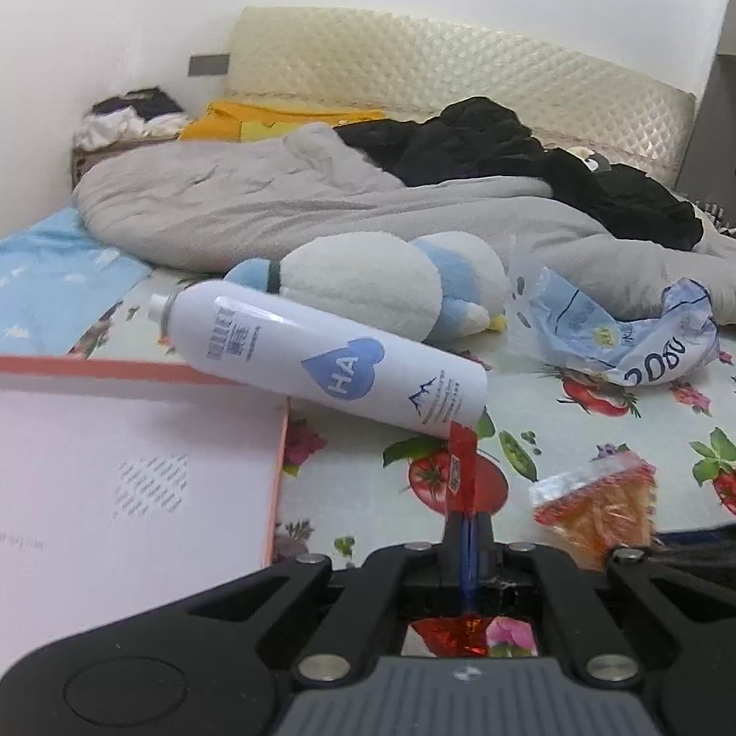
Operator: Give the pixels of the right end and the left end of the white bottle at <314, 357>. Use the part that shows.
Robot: <483, 410> and <149, 305>
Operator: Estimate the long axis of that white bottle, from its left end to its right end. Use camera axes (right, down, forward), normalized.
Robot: (0.94, 0.30, 0.15)
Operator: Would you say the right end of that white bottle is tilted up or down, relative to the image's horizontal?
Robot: down
